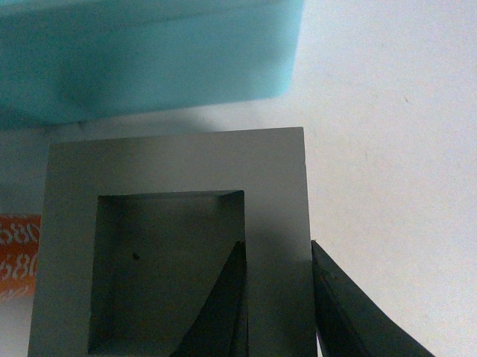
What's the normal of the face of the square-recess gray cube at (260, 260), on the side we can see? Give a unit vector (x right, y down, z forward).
(-0.12, -0.20, -0.97)
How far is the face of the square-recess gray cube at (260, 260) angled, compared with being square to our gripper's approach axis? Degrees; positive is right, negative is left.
-10
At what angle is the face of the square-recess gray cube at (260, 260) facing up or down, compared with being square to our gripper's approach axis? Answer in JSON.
{"direction": "up", "degrees": 41}
